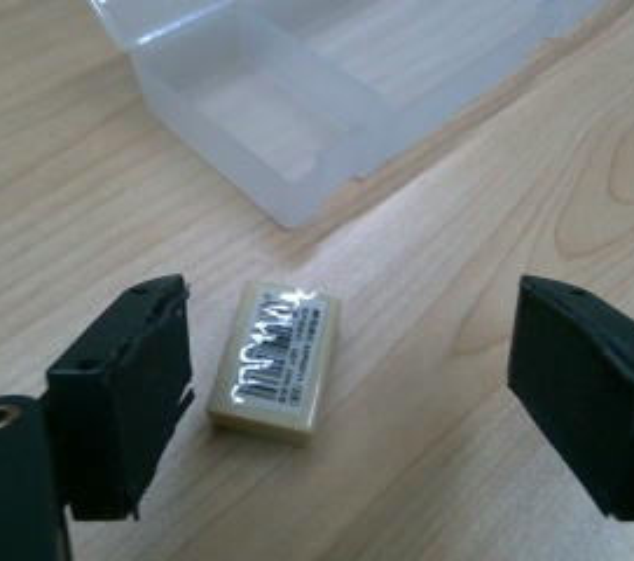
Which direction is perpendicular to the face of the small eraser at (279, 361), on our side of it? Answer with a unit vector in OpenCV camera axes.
(-0.02, -0.48, -0.88)
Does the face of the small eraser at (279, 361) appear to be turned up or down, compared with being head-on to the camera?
up
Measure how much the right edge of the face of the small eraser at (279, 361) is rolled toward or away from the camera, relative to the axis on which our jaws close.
2 degrees toward
